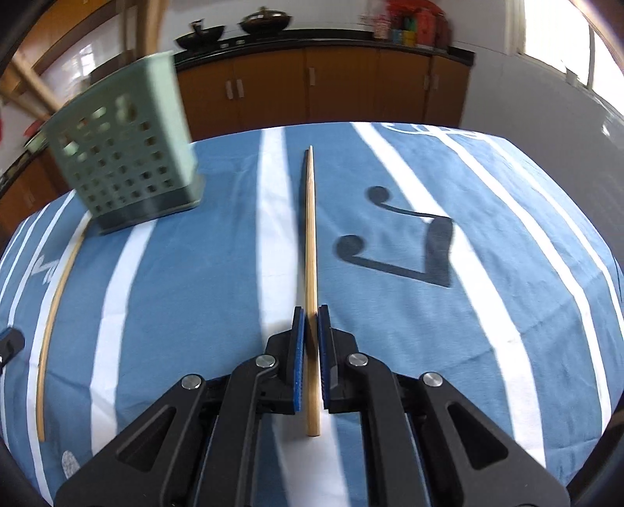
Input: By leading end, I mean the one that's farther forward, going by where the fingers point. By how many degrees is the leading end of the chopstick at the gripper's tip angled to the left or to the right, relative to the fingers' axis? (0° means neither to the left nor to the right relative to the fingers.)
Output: left by 1°
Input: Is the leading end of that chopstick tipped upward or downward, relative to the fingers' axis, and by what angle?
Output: up by 37°
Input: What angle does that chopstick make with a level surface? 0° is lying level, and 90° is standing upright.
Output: 1°
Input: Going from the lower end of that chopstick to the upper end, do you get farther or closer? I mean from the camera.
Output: farther
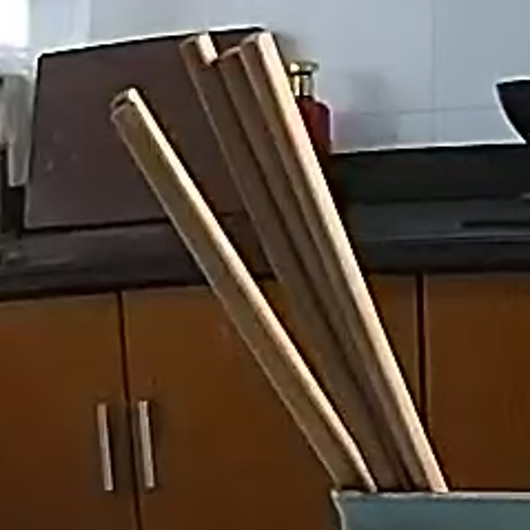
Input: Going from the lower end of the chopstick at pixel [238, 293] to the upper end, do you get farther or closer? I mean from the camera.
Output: closer
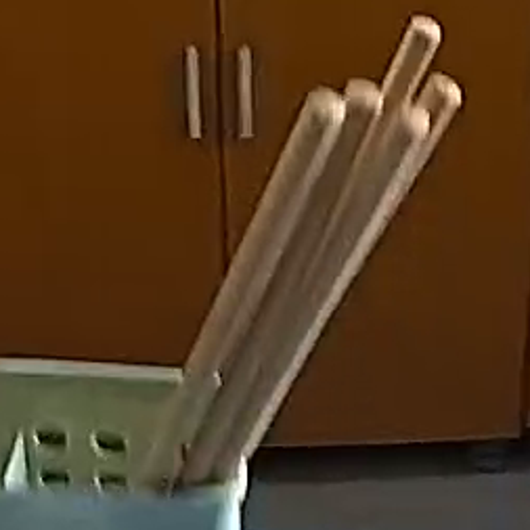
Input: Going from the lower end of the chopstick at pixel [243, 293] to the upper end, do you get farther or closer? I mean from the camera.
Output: closer
